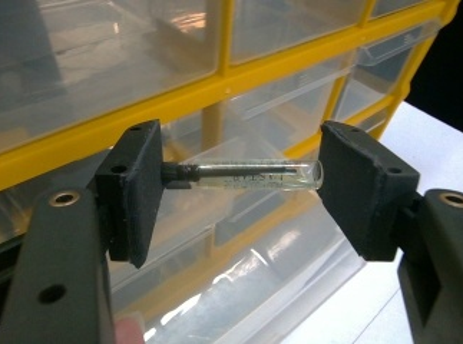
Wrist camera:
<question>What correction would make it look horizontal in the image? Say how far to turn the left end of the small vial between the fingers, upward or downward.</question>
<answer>Turn it 2° down</answer>
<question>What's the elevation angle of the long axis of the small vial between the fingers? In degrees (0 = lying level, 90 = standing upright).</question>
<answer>5°</answer>
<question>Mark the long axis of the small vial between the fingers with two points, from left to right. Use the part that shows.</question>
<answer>(164, 172) and (321, 177)</answer>
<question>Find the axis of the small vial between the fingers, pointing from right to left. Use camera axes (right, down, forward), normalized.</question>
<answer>(-1.00, -0.03, 0.01)</answer>
